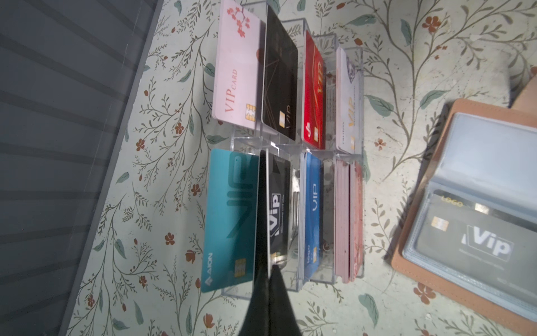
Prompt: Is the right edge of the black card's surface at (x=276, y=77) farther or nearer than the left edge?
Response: farther

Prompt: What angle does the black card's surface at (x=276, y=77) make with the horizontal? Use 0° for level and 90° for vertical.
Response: 71 degrees

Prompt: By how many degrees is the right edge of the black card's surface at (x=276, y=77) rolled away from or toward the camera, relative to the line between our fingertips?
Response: 53 degrees away

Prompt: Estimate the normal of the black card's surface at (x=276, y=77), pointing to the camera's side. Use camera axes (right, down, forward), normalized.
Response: (0.80, -0.01, -0.59)

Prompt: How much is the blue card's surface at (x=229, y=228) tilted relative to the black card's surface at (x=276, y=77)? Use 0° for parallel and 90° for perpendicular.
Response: 28 degrees

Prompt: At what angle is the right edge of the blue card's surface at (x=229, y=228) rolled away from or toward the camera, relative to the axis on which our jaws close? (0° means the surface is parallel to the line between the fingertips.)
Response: 25 degrees away

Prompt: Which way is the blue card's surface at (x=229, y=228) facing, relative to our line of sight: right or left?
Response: right

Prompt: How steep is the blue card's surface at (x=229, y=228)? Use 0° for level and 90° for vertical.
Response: 43 degrees

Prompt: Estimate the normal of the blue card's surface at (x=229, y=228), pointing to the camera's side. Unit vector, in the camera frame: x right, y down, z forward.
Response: (0.43, -0.06, -0.90)

